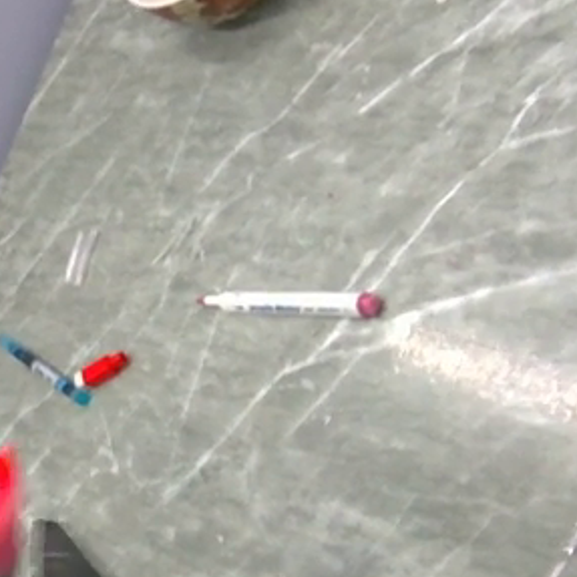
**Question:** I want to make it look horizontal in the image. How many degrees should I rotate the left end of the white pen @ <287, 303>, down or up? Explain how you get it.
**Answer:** Ends: left <198, 300>; right <383, 306>
Result: turn it 2 deg down

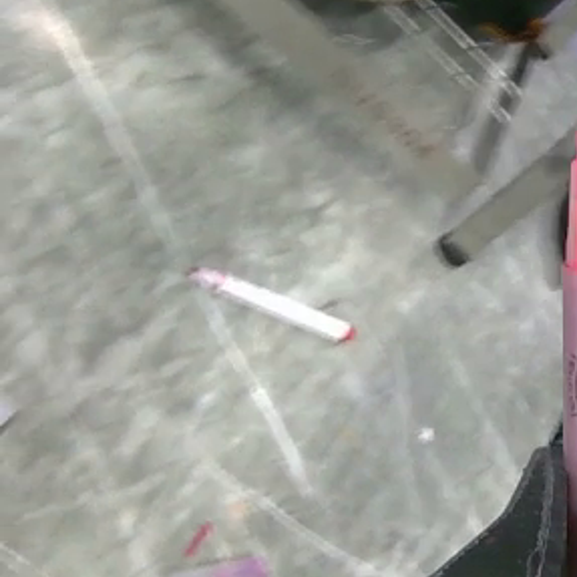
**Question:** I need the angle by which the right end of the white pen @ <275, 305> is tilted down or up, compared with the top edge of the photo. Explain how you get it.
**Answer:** Ends: right <354, 338>; left <190, 270>
Result: 23 deg down

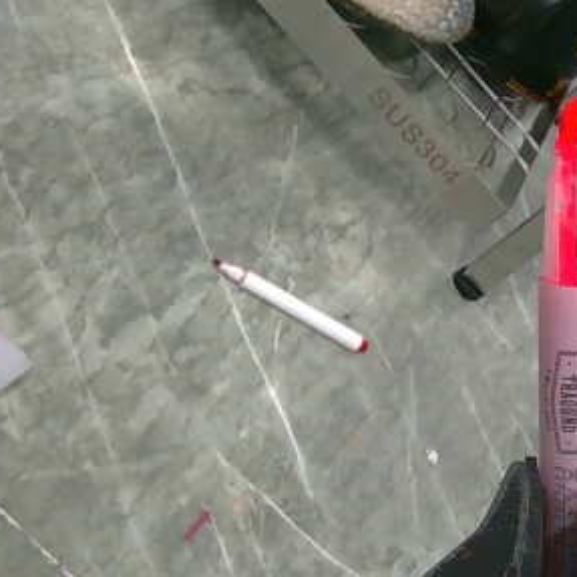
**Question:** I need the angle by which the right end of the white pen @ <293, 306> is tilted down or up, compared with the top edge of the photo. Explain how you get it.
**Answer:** Ends: right <367, 349>; left <213, 261>
Result: 30 deg down

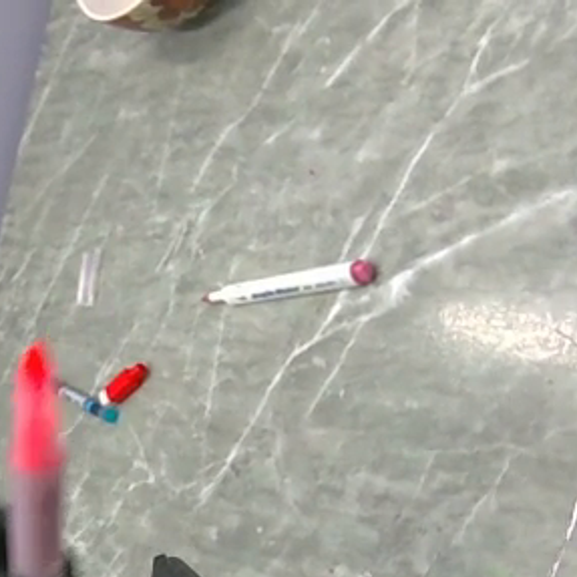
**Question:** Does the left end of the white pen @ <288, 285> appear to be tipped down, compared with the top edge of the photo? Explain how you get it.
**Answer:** Ends: left <203, 299>; right <377, 270>
Result: yes

